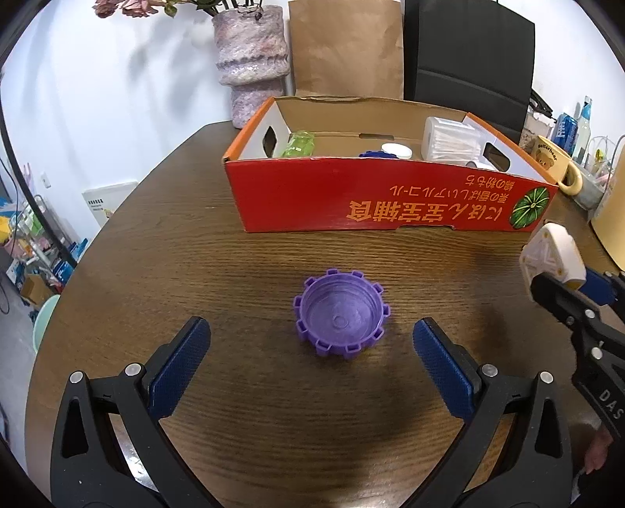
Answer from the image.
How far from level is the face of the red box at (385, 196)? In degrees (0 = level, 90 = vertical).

86°

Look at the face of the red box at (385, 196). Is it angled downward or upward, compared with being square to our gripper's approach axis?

down

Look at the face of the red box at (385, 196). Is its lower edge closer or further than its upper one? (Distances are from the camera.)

further

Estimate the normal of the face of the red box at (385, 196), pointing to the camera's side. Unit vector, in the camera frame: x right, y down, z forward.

(0.00, 0.79, -0.62)

